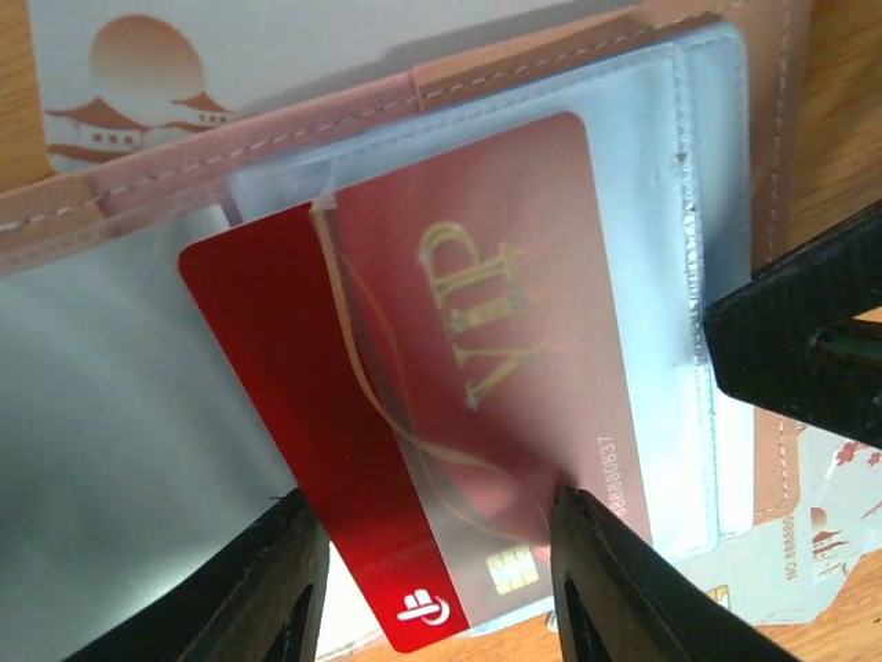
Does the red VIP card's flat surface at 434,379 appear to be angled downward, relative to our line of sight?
yep
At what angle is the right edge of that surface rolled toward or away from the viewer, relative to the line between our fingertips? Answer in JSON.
{"direction": "away", "degrees": 13}
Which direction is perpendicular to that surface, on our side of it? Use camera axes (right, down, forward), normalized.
[0.22, 0.39, -0.90]
